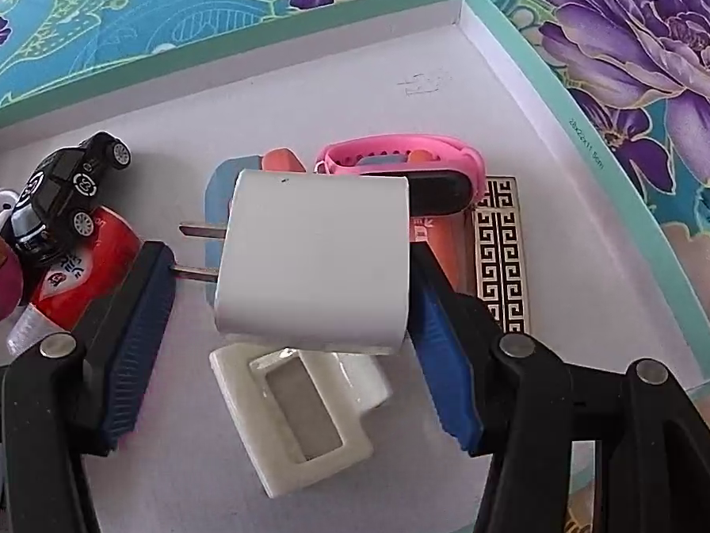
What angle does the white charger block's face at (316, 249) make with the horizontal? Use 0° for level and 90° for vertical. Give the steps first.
Normal (right, down, forward): x=0.07, y=-0.33, z=-0.94
Up: x=-0.01, y=-0.35, z=-0.94
Result: 4 degrees
